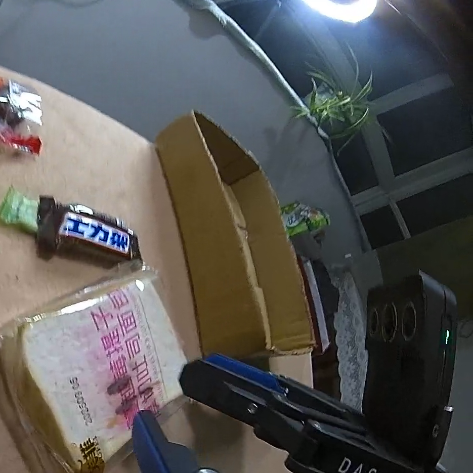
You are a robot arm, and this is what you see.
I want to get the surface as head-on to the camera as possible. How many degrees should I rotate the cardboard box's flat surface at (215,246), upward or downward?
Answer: turn it down by 11°
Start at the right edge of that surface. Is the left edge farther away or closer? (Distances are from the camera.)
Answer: farther away
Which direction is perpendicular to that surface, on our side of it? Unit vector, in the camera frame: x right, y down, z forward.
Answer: (-0.60, -0.17, -0.78)
